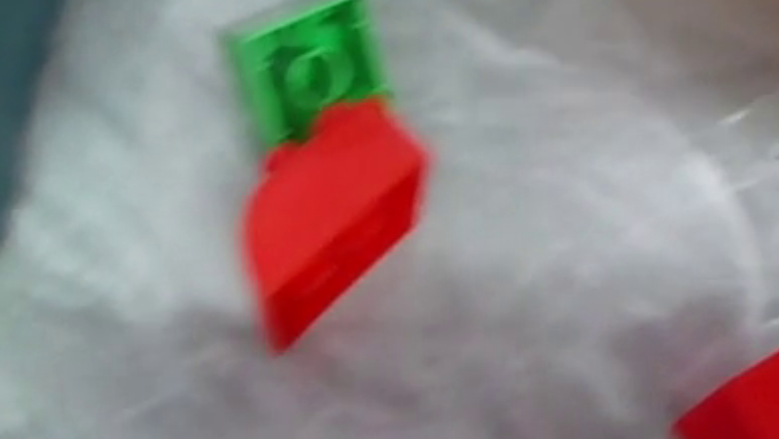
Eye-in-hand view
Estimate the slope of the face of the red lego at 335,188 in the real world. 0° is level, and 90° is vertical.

2°.

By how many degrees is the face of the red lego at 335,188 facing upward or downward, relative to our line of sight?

30° up.

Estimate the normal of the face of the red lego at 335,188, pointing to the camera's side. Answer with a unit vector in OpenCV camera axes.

[0.03, -0.48, -0.88]

